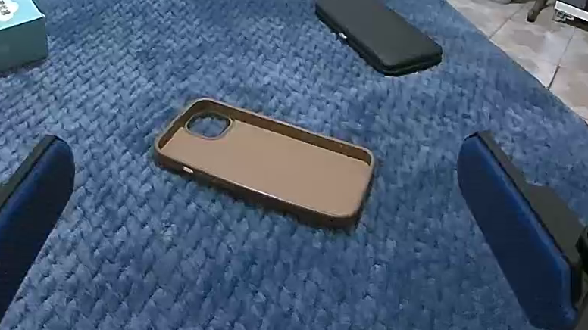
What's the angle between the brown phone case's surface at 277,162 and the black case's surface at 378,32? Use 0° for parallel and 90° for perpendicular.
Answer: 5 degrees
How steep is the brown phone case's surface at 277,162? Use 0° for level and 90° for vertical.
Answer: 2 degrees
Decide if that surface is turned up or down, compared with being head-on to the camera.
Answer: up
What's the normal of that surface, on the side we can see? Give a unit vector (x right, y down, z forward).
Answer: (0.10, -0.72, -0.68)
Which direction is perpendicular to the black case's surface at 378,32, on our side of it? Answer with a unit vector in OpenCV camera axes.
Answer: (0.07, -0.68, -0.73)
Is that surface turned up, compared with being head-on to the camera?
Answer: yes
